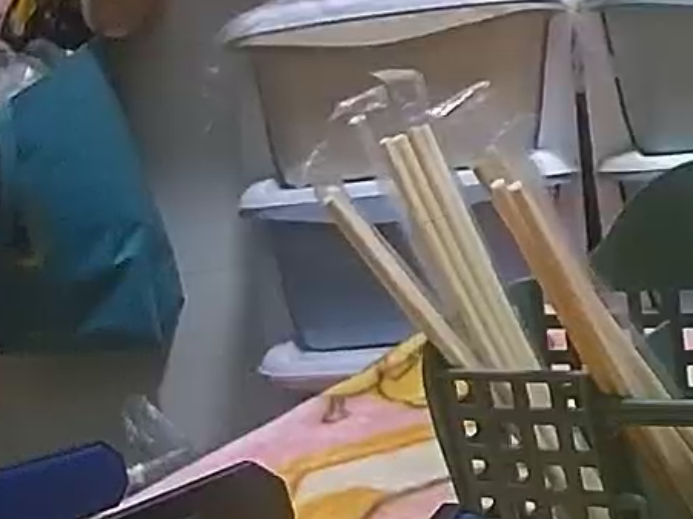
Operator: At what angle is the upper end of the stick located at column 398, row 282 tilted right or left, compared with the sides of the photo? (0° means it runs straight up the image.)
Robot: 39 degrees left
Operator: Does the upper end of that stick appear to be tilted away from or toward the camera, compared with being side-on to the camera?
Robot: toward
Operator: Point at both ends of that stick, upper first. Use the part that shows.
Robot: column 326, row 190 and column 473, row 372
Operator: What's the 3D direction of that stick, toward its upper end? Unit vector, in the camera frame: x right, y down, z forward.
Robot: [-0.64, -0.75, -0.19]
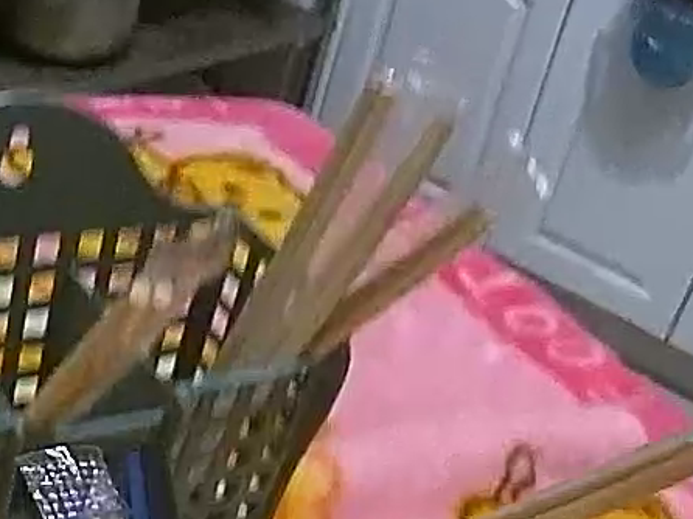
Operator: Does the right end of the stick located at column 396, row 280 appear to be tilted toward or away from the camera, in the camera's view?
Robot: toward
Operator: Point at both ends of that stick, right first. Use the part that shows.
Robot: column 486, row 210 and column 305, row 348
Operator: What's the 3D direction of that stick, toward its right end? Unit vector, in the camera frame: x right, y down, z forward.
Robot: [0.75, -0.58, -0.31]
